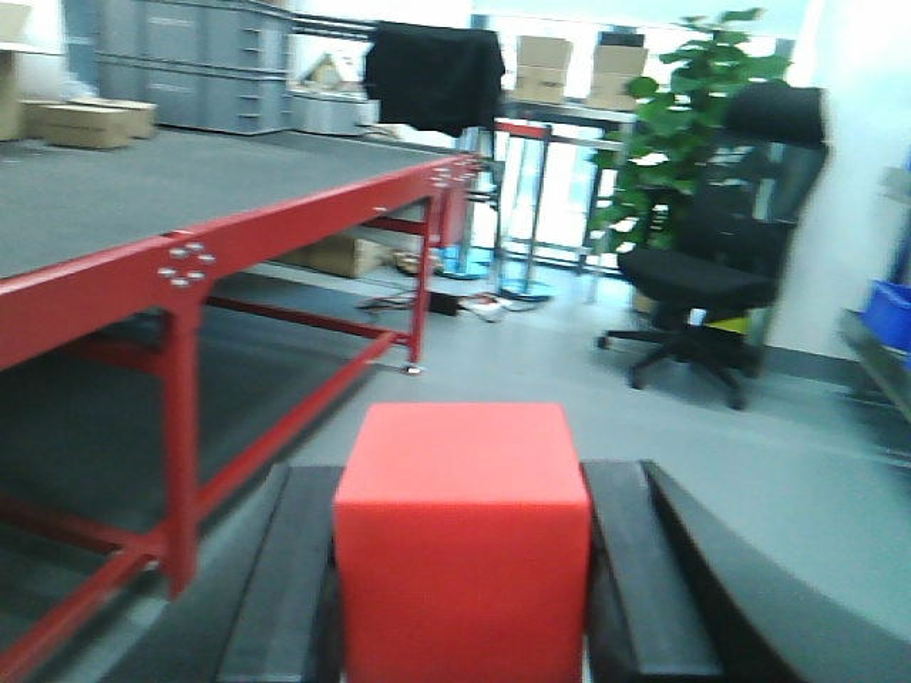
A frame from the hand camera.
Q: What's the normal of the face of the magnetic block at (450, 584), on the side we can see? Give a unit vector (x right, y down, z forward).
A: (0.01, 0.27, -0.96)
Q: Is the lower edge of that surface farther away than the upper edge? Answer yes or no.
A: Yes
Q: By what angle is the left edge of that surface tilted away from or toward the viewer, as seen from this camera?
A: 0°
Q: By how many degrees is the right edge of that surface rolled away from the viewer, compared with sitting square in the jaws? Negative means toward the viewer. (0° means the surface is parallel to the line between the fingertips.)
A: 0
